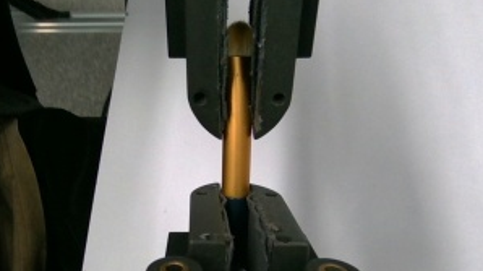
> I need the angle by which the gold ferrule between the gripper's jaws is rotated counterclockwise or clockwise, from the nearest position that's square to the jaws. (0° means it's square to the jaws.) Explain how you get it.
Ends: upper (241, 57); lower (234, 197)
Axis, lower to upper (right, down, forward): x=0.04, y=-1.00, z=-0.05
Fingers: x=-0.12, y=-0.17, z=0.98
Result: clockwise by 1 deg
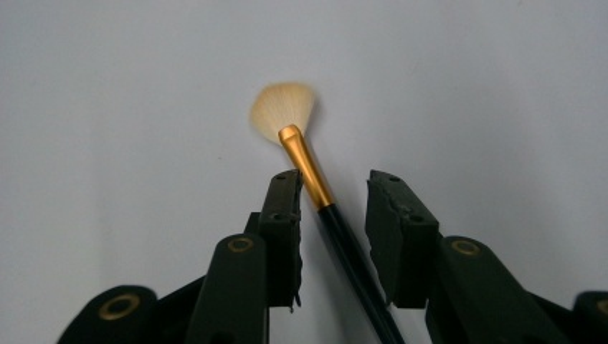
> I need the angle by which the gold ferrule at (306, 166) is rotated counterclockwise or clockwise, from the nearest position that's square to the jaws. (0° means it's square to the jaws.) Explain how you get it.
Ends: upper (285, 127); lower (326, 206)
Axis, lower to upper (right, down, forward): x=-0.45, y=-0.88, z=0.16
Fingers: x=0.00, y=-0.31, z=0.95
Result: counterclockwise by 30 deg
